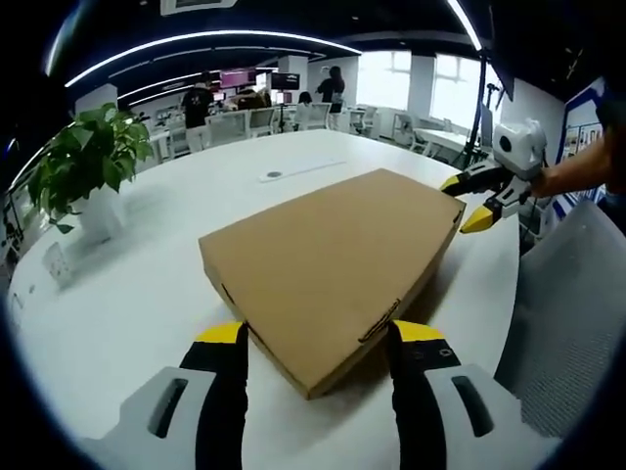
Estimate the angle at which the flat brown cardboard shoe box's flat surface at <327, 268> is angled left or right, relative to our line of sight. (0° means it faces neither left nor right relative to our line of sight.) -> 5° right
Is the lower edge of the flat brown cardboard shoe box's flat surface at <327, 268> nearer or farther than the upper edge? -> Nearer
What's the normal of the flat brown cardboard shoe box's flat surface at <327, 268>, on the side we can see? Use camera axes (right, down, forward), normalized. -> (0.02, -0.78, -0.63)
